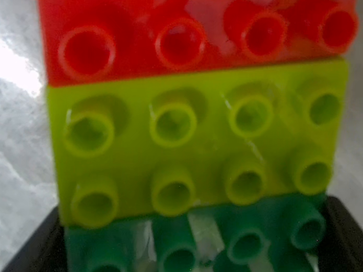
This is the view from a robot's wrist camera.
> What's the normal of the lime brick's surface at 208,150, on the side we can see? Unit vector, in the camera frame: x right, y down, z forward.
(0.18, 0.55, -0.82)
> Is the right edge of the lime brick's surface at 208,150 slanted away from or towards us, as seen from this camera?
Away from us.
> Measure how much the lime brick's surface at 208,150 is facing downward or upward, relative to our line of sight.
Downward by 36°.
